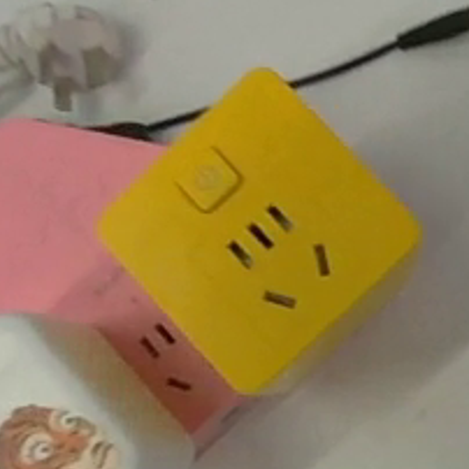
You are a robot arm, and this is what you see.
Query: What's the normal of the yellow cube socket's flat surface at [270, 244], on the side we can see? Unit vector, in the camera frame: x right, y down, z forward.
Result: (-0.17, -0.16, -0.97)
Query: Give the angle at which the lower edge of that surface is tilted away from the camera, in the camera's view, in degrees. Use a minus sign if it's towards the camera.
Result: -9
